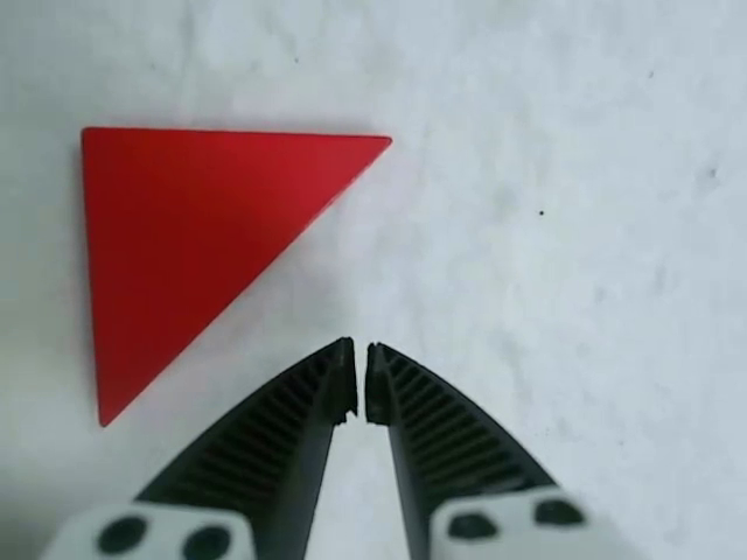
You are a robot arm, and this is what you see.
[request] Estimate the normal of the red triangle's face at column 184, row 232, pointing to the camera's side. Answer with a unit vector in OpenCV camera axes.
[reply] (0.14, 0.14, -0.98)
